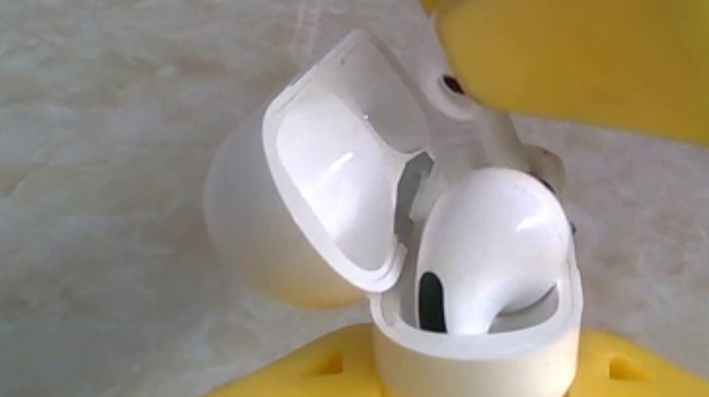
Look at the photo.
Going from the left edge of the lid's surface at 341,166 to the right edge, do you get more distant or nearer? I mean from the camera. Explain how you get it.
Normal (right, down, forward): [0.77, -0.45, -0.45]
Result: more distant

